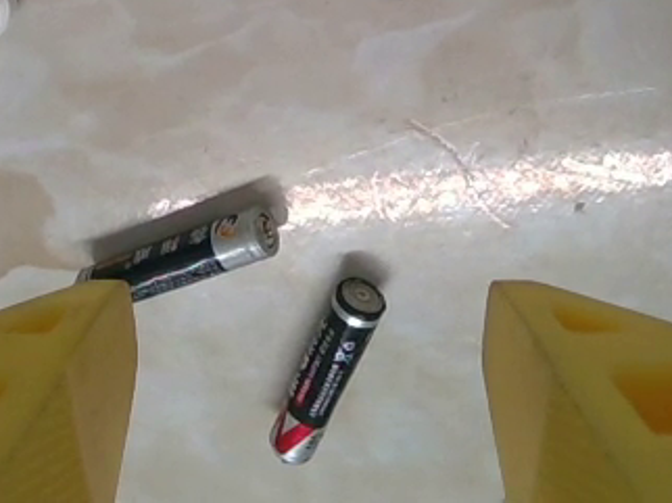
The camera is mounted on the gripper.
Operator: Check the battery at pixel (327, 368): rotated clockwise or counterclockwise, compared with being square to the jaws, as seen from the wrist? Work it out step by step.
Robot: Ends: upper (369, 282); lower (282, 461)
Axis, lower to upper (right, down, forward): (0.36, -0.76, -0.55)
Fingers: (-0.03, -0.67, 0.74)
Result: Clockwise.
